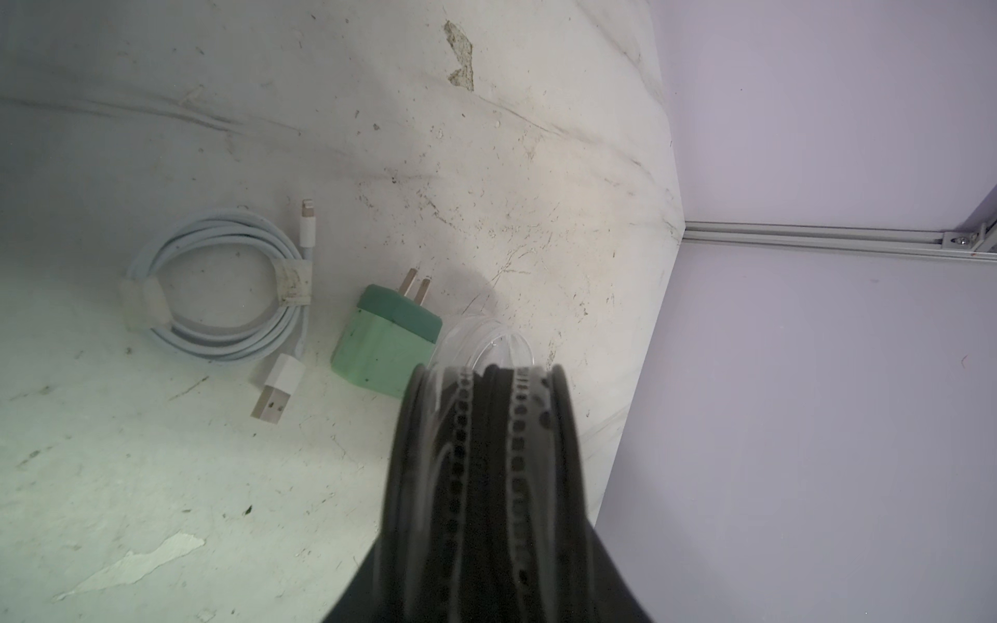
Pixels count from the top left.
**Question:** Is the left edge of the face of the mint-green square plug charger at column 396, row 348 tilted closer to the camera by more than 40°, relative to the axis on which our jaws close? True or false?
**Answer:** True

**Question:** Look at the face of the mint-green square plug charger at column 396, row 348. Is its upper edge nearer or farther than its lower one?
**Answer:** Nearer

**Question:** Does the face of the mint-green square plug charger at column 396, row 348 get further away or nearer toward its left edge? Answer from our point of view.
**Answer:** Nearer

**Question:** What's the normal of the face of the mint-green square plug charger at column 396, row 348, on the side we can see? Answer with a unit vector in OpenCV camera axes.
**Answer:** x=0.76, y=0.21, z=-0.61

